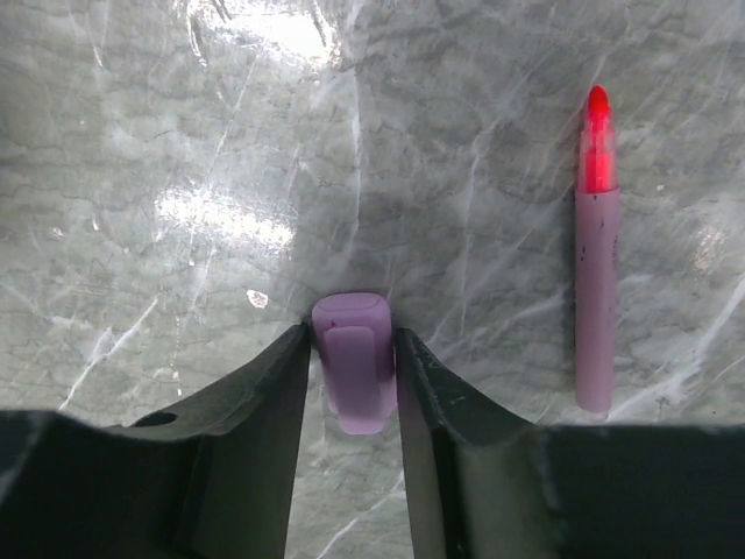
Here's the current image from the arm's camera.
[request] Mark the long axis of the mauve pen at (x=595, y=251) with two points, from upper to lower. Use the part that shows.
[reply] (x=596, y=85) and (x=593, y=411)
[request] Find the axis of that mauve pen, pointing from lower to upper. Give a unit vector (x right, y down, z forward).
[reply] [-0.21, -0.87, -0.45]
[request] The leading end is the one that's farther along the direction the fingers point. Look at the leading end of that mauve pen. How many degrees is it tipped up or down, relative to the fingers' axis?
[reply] 67° up
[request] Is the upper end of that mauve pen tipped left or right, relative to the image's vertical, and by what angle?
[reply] 1° right
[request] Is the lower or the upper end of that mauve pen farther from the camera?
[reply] the lower end
